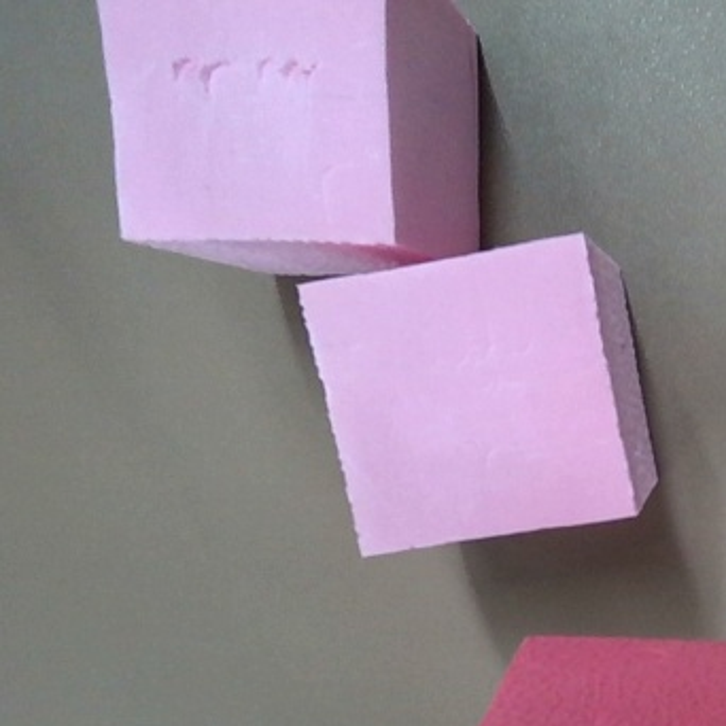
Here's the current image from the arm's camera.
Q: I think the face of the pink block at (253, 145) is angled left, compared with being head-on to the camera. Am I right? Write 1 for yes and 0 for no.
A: 1
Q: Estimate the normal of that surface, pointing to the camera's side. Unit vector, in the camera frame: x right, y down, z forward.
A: (-0.41, 0.01, -0.91)
